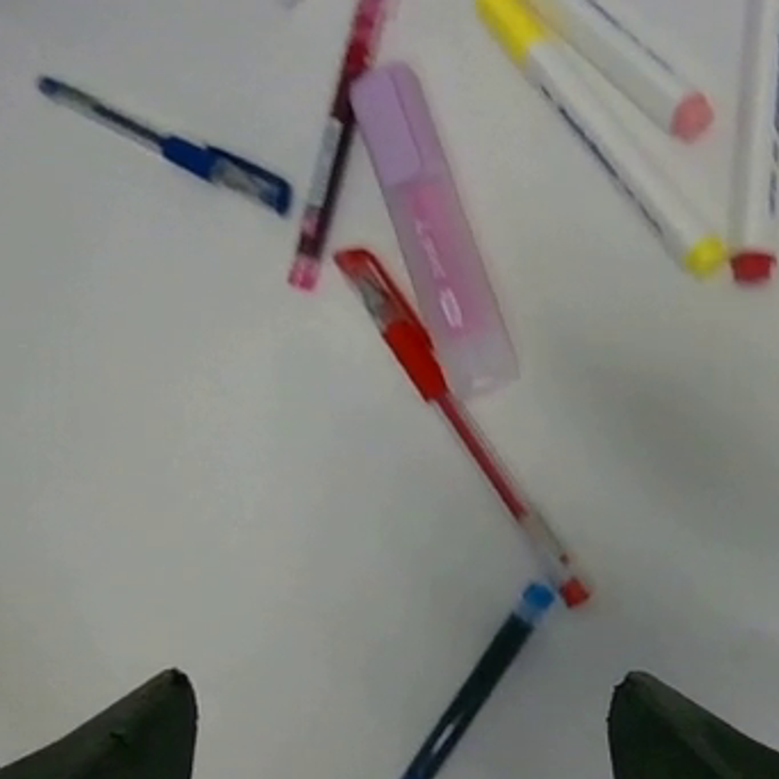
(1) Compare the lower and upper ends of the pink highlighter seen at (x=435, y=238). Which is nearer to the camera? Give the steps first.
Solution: Ends: upper (x=378, y=68); lower (x=487, y=392)
Axis, lower to upper (right, down, forward): x=-0.30, y=-0.91, z=0.28
Result: Lower
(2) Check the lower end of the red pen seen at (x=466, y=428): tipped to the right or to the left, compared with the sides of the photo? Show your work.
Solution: Ends: lower (x=583, y=603); upper (x=345, y=247)
Result: Right
